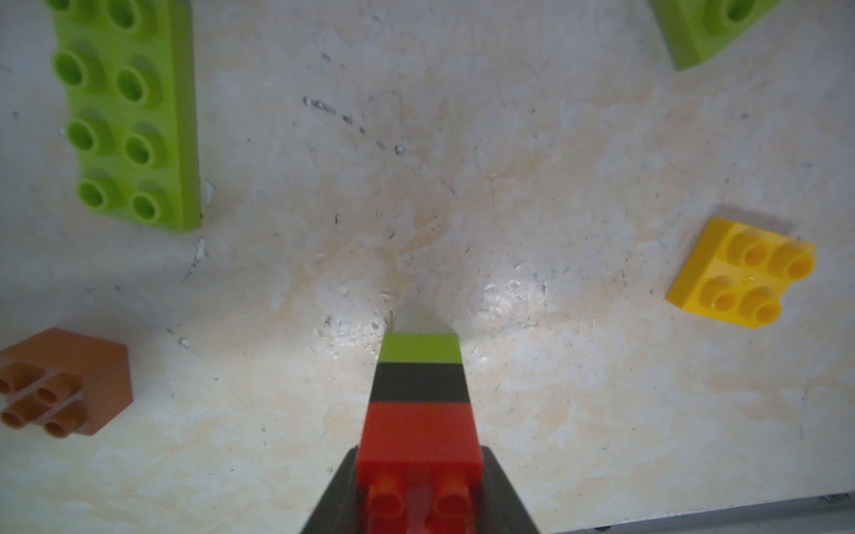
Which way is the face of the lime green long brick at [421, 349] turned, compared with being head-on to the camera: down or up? Up
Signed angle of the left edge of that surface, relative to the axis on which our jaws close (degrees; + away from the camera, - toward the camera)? -1
